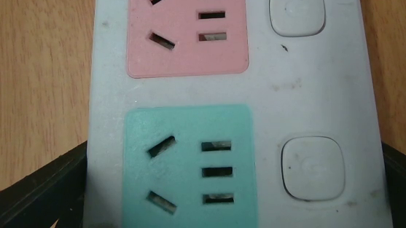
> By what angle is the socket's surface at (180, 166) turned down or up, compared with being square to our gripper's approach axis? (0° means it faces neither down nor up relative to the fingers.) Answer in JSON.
{"direction": "up", "degrees": 38}
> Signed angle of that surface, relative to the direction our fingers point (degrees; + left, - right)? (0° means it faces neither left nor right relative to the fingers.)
3
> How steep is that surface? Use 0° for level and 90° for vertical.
1°.
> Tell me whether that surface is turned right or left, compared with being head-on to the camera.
Left.
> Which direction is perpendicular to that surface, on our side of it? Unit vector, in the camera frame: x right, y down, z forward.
(-0.15, 0.01, -0.99)
